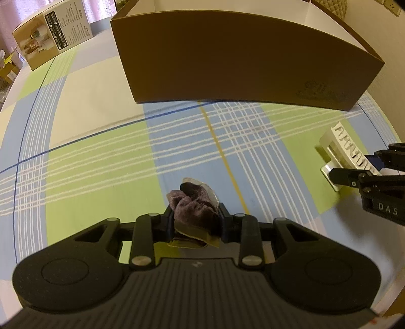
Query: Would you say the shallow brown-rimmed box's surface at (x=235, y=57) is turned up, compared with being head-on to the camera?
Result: no
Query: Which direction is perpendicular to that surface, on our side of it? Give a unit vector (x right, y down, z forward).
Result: x=0.04, y=0.91, z=-0.41
